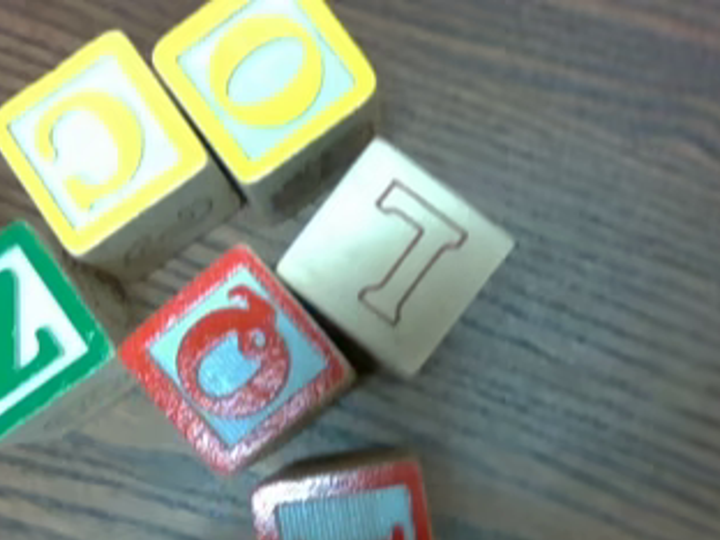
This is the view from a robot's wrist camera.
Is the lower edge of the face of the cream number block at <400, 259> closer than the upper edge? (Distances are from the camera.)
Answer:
yes
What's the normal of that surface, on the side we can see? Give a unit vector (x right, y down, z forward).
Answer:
(-0.04, -0.17, -0.98)
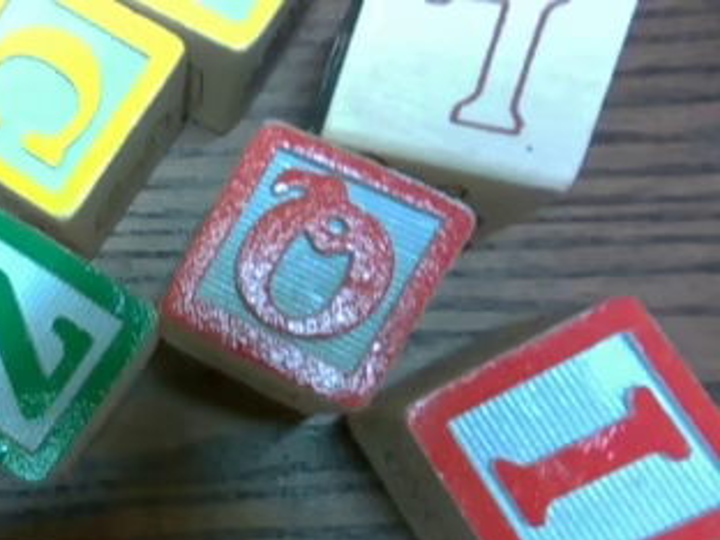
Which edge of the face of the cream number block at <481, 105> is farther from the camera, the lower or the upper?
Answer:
upper
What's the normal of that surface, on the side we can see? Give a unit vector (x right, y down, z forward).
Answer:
(0.23, -0.18, -0.96)
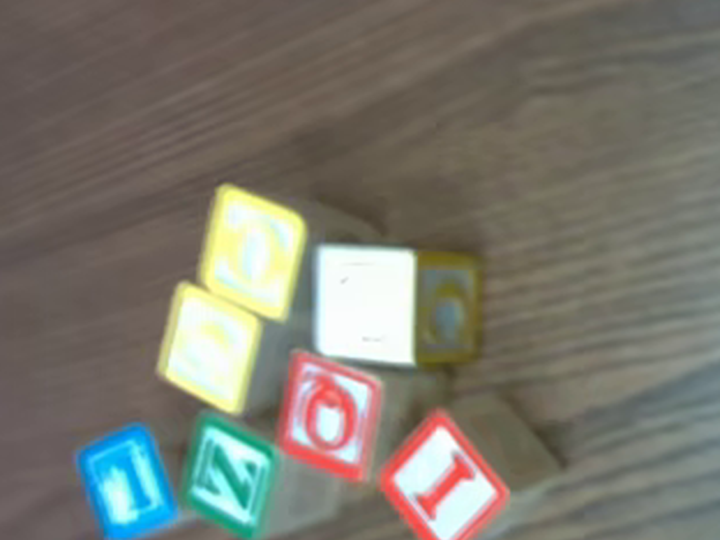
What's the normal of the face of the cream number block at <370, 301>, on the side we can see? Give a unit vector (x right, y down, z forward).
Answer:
(-0.66, -0.02, -0.75)
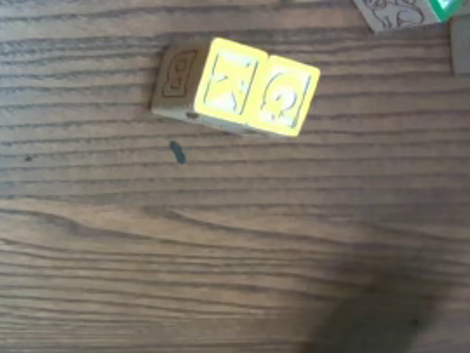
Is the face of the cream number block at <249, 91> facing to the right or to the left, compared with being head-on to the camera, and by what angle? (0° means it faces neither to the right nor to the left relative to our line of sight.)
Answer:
44° right
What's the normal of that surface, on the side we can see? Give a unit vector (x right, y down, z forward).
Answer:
(0.68, 0.14, -0.72)
